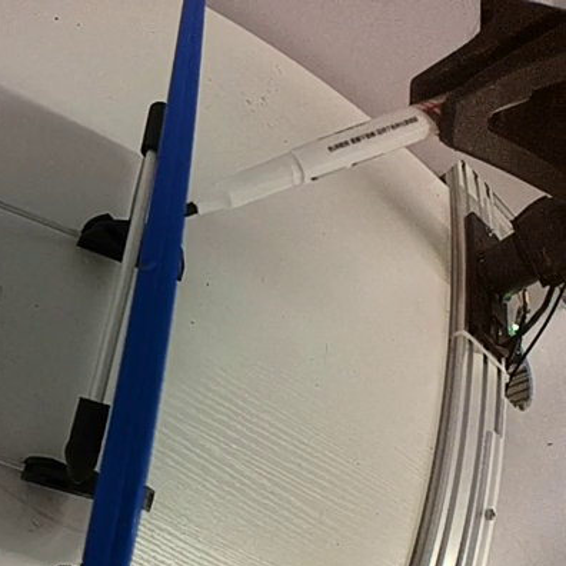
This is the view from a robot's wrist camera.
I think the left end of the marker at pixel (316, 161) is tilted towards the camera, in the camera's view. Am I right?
Yes.

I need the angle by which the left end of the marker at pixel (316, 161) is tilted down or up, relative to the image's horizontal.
Down by 20°.

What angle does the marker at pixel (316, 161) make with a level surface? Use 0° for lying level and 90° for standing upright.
34°.

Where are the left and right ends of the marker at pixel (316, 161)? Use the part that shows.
(186, 212) and (448, 114)

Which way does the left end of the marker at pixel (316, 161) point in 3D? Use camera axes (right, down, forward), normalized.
[-0.91, 0.37, -0.18]

